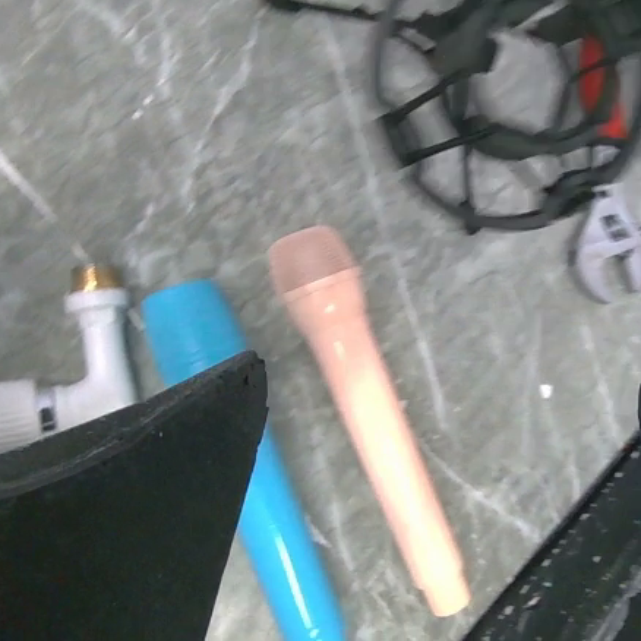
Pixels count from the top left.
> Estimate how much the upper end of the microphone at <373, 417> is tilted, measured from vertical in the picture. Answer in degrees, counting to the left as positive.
22
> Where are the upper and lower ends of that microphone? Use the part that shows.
<297, 232> and <455, 613>
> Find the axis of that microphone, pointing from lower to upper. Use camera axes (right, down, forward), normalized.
(-0.38, -0.93, -0.05)
